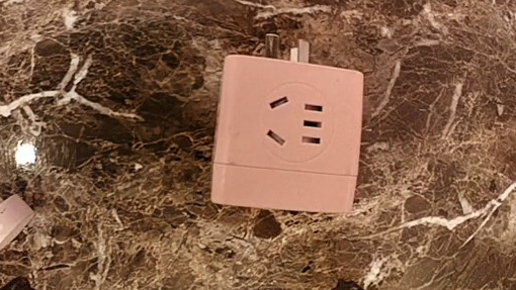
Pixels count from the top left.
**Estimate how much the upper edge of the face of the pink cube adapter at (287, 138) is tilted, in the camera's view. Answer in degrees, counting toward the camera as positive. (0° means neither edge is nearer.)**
-2

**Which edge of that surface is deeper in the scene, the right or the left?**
the right edge

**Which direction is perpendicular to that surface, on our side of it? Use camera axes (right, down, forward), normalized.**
[0.14, -0.02, -0.99]

